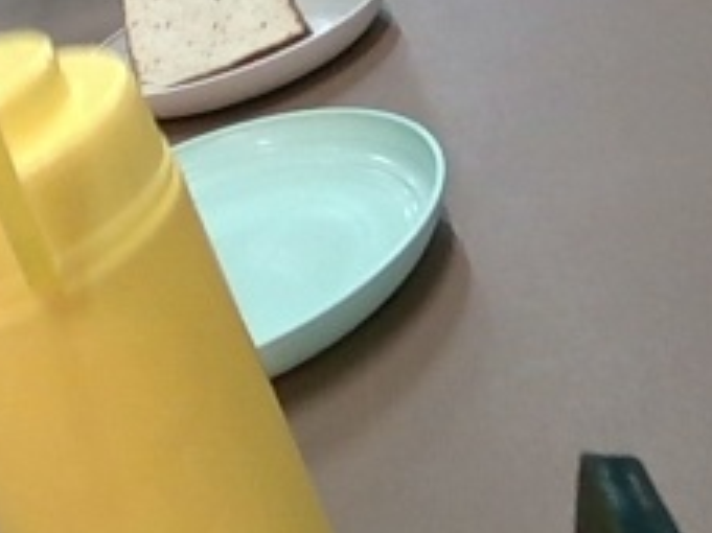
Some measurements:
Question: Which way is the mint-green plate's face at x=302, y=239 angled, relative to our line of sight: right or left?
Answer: Left.

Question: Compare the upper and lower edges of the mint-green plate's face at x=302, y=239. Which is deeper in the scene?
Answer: Upper.

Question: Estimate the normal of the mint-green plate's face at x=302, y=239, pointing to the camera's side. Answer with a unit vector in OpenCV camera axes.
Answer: x=-0.33, y=-0.80, z=-0.50

